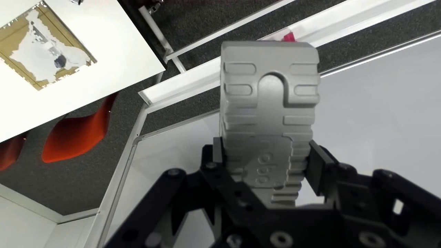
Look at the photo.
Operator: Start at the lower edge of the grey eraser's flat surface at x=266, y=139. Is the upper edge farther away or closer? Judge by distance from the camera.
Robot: closer
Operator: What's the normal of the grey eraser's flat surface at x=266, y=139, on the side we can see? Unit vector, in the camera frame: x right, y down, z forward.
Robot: (0.05, 0.34, -0.94)
